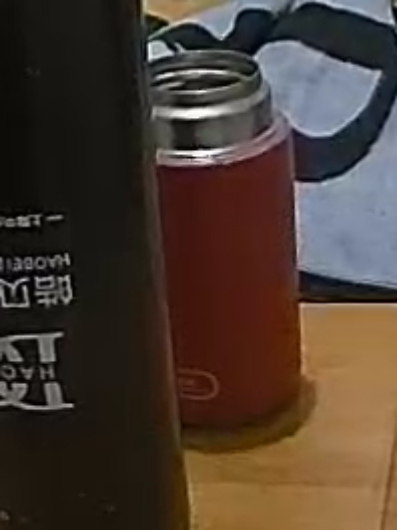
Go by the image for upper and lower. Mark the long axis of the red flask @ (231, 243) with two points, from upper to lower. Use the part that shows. (212, 50) and (251, 435)
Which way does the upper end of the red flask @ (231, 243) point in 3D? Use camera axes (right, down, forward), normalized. x=-0.10, y=-0.90, z=-0.42
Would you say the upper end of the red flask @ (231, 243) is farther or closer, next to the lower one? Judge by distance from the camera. Closer
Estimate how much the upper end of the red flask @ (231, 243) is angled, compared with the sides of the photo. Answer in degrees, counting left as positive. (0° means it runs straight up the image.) 6
